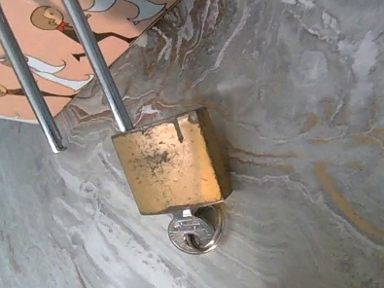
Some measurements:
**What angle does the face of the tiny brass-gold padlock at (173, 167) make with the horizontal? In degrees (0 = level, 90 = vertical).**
28°.

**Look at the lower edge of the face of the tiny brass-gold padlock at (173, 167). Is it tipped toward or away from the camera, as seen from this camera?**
Away.

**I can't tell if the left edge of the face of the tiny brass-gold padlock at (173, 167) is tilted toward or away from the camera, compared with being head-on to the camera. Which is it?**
Away.

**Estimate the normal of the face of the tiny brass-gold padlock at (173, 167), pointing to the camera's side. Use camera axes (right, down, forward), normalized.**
[-0.49, 0.22, -0.84]

